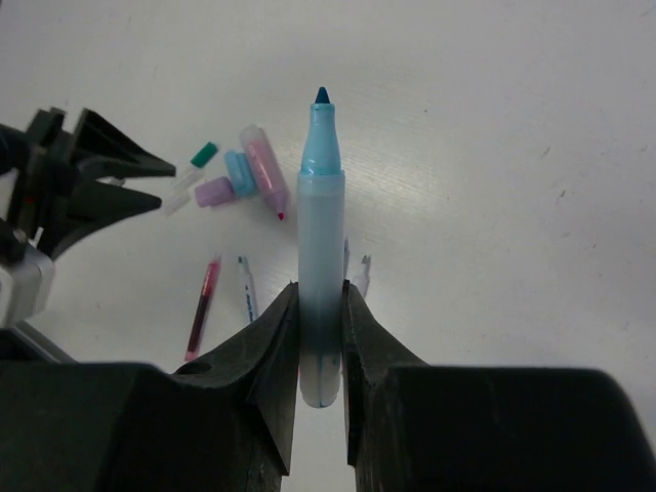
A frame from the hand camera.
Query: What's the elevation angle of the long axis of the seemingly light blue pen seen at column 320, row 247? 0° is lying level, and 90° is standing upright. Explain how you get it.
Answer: Ends: upper column 321, row 87; lower column 320, row 407
Axis, lower to upper (right, down, forward): (0.01, -0.97, -0.26)
Up: (-0.42, -0.04, -0.91)
Result: 15 degrees.
